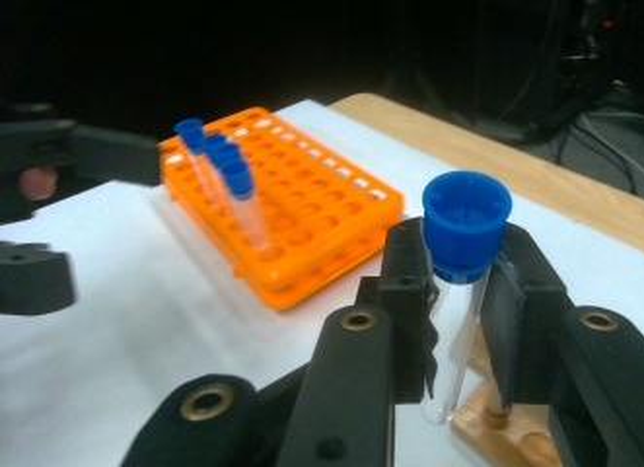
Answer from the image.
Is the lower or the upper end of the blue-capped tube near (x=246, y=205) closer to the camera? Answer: Upper
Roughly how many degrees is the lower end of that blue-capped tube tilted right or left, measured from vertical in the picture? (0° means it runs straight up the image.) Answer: Right by 19 degrees
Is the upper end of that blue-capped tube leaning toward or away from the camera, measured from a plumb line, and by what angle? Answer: Toward by 9 degrees
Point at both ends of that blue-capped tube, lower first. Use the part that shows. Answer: (x=261, y=248) and (x=231, y=160)
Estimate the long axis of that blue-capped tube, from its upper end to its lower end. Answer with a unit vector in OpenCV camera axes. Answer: [0.11, 0.66, 0.74]
